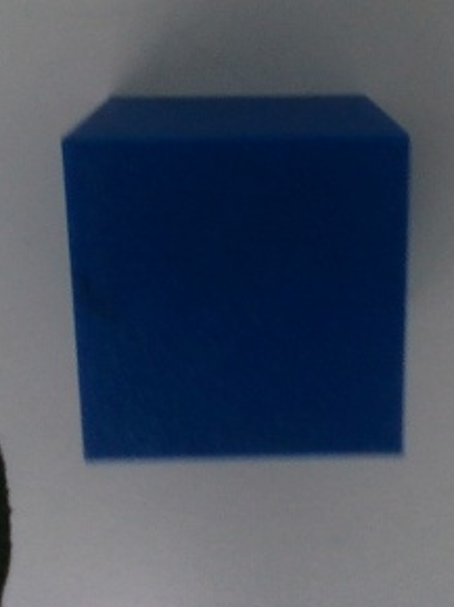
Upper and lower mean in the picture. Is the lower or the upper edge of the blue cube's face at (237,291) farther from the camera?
Lower.
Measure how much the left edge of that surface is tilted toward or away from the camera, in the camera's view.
1 degree away.
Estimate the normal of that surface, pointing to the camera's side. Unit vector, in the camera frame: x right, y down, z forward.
x=-0.02, y=0.26, z=-0.96
